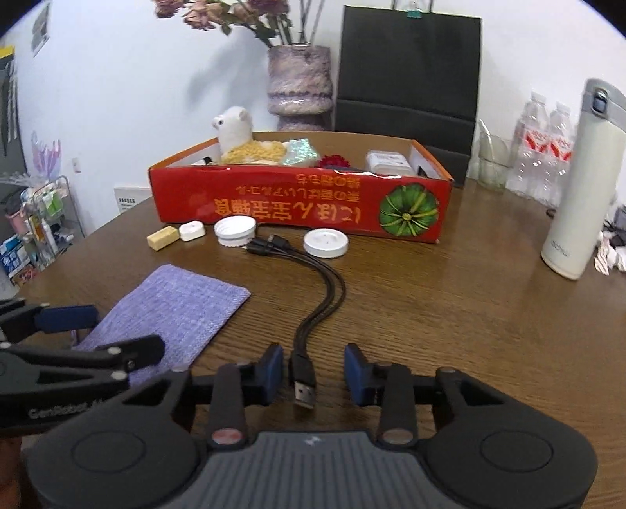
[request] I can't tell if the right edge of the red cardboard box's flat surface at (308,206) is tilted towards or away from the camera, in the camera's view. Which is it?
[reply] towards
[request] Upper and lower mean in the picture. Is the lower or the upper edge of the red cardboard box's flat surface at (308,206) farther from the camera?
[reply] lower
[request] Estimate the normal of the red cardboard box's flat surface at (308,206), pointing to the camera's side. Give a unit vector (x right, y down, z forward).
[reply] [-0.16, 0.56, -0.81]
